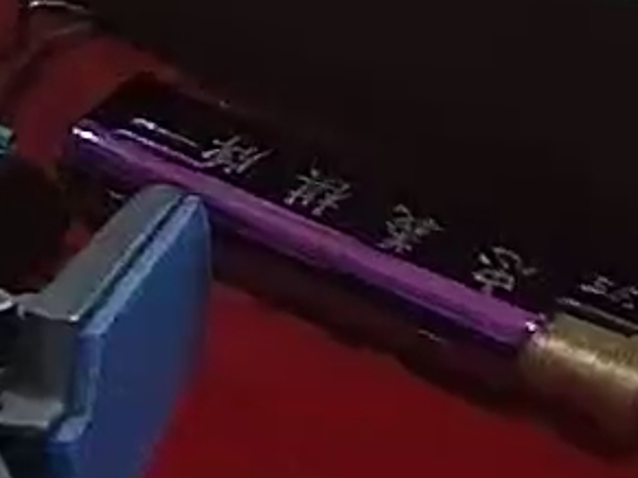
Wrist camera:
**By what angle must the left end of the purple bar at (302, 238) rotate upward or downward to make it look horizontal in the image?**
turn it down by 25 deg

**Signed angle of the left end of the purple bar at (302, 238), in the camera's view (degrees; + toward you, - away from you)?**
-26

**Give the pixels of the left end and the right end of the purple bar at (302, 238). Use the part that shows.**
(74, 127) and (534, 341)

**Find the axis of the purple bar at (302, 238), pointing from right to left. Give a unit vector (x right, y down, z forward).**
[-0.82, -0.38, 0.43]

